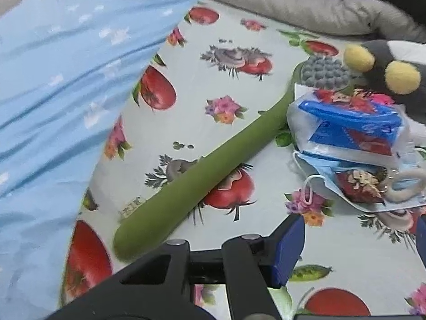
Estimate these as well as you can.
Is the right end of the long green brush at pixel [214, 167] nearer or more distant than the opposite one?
More distant
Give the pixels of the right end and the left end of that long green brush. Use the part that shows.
[319, 81] and [118, 259]
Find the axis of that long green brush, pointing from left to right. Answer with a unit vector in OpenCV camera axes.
[0.64, -0.53, 0.56]
